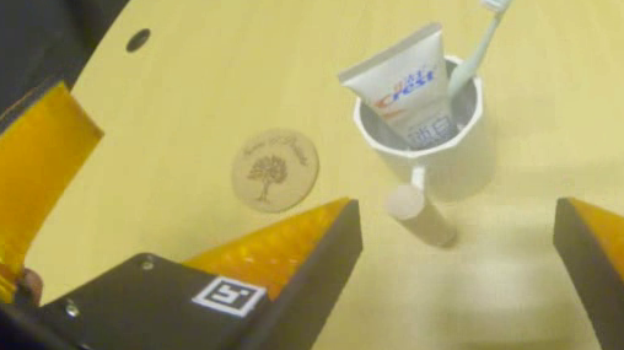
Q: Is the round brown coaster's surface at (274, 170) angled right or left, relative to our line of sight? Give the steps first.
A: Normal (right, down, forward): (-0.43, -0.36, -0.83)
Result: Left
